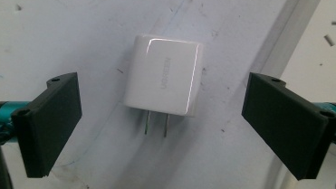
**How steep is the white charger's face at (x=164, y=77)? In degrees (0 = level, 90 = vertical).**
3°.

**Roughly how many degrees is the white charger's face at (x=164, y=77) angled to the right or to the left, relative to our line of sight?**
2° right.

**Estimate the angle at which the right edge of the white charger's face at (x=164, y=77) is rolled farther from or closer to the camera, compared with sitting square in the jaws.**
3° closer.

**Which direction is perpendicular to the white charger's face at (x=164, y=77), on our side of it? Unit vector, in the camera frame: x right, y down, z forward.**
(0.06, -0.05, -1.00)

